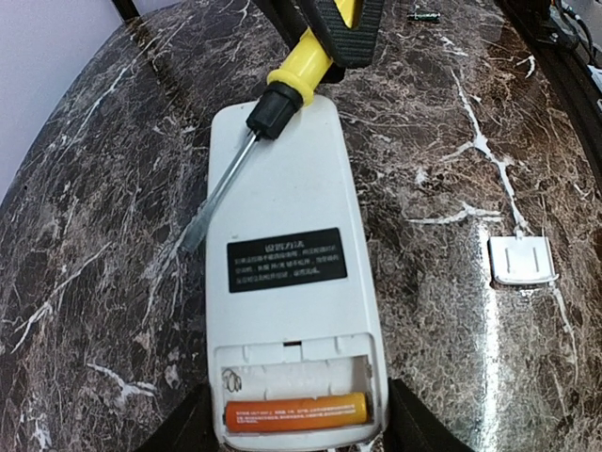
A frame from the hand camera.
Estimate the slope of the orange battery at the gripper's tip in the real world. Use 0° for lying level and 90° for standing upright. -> 6 deg
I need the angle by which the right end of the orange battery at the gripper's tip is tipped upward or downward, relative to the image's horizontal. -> up by 5 deg
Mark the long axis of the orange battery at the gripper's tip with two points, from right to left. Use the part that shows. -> column 367, row 406 and column 225, row 419
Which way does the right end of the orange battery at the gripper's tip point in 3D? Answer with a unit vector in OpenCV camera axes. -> x=0.99, y=-0.12, z=0.00
